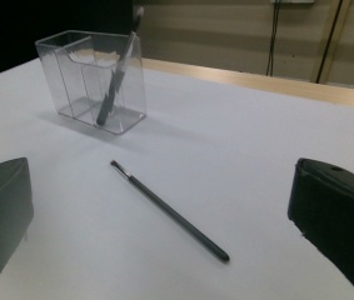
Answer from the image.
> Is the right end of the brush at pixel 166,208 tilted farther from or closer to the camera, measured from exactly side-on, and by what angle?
33° closer to the camera
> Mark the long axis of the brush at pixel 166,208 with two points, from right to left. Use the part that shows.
228,261 and 110,161
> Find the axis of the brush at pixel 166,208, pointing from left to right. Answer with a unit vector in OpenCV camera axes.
[0.69, 0.42, -0.59]
